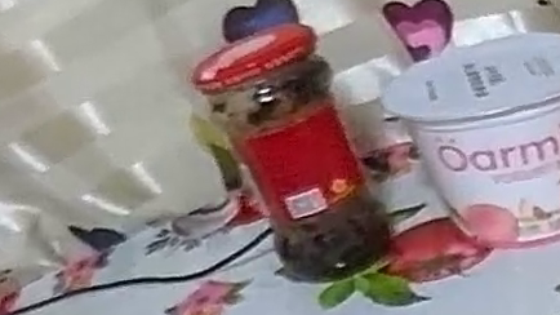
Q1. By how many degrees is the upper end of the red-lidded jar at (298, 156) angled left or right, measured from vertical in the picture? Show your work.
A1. Ends: upper (247, 37); lower (347, 276)
Result: Left by 23°.

